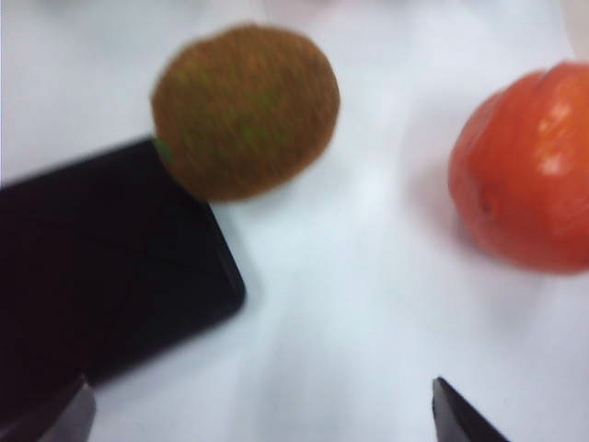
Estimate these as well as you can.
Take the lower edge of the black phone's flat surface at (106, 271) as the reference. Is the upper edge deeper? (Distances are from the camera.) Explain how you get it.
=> Normal (right, down, forward): (0.12, -0.33, -0.94)
Result: Yep.
